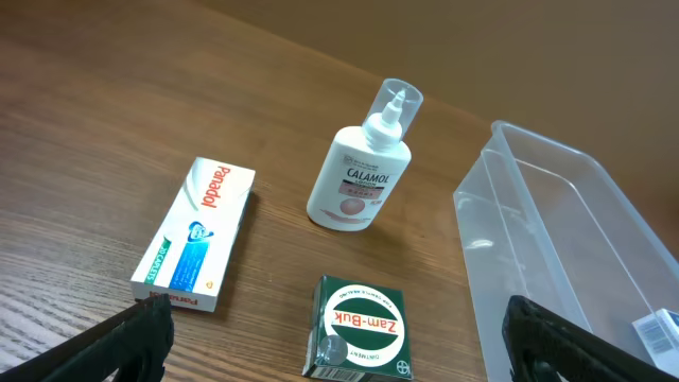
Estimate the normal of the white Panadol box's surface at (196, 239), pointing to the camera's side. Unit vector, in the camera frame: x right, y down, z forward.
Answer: [0.29, -0.67, -0.68]
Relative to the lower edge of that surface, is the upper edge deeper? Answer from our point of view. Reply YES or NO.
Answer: YES
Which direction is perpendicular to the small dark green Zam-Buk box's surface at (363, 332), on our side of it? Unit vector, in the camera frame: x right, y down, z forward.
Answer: [0.27, -0.68, -0.68]
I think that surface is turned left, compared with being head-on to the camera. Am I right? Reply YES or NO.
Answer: NO
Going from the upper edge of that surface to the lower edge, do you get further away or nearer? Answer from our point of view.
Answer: Nearer.
